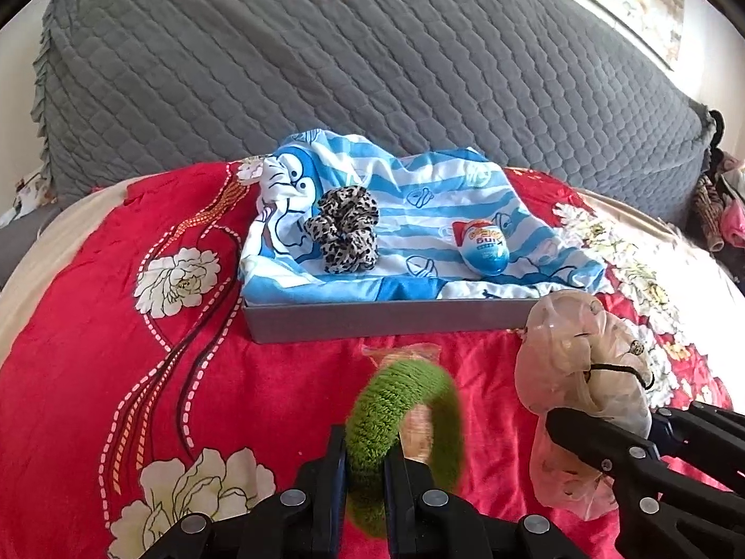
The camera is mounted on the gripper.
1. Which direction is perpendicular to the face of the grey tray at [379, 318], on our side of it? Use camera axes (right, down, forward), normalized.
[0.15, 0.61, -0.78]
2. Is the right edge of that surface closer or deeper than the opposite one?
deeper
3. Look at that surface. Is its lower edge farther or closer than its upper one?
farther
